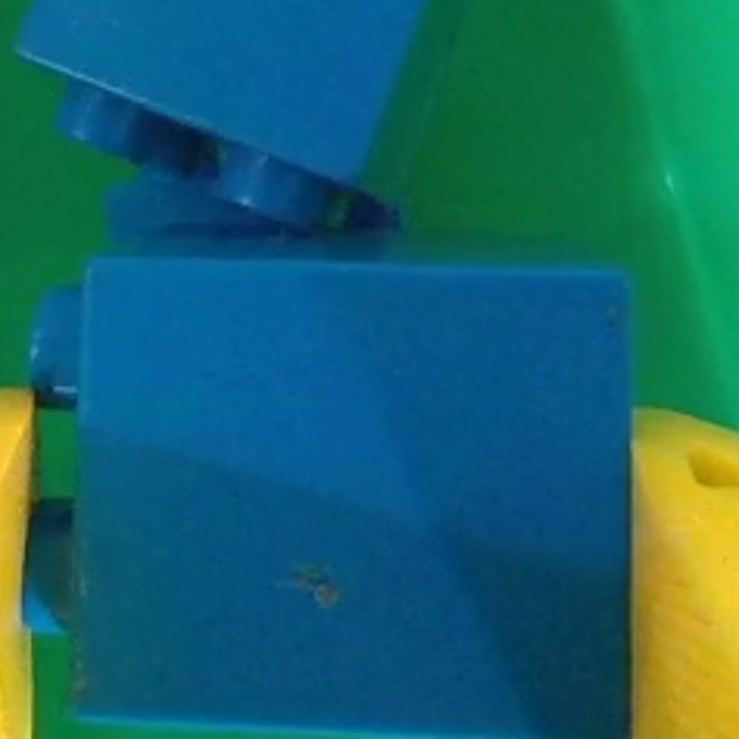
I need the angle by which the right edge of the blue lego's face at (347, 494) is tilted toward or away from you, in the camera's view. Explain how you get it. Normal (right, down, forward): x=-0.04, y=0.14, z=-0.99
Result: toward by 3°
